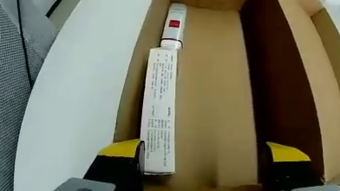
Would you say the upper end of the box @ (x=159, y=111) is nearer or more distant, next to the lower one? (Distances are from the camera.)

more distant

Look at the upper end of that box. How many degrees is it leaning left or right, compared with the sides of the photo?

2° right

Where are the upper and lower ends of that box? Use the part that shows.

(x=162, y=48) and (x=159, y=174)

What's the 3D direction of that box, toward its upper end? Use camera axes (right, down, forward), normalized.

[0.02, -0.91, 0.42]

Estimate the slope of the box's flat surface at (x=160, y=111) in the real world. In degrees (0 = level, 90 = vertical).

2°

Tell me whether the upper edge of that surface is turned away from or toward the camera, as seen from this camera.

away from the camera

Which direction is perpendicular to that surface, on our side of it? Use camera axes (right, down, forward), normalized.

[-0.01, -0.42, -0.91]

